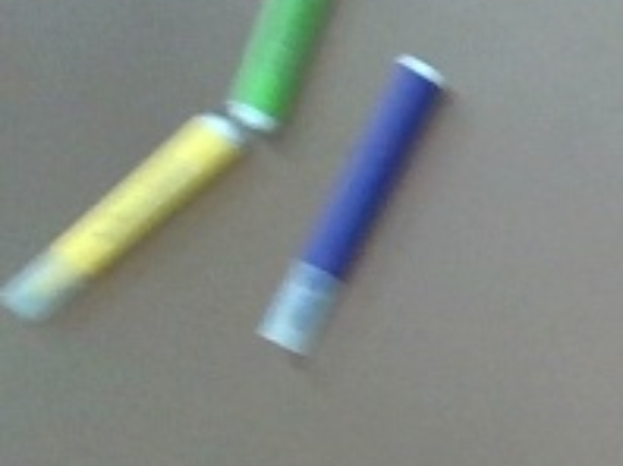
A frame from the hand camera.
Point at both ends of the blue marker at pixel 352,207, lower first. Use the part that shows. 279,347 and 427,65
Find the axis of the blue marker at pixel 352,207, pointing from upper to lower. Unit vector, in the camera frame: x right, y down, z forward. x=-0.47, y=0.87, z=-0.12
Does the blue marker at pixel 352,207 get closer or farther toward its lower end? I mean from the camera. Closer
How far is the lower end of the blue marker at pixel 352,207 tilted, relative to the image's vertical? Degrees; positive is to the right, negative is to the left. -28
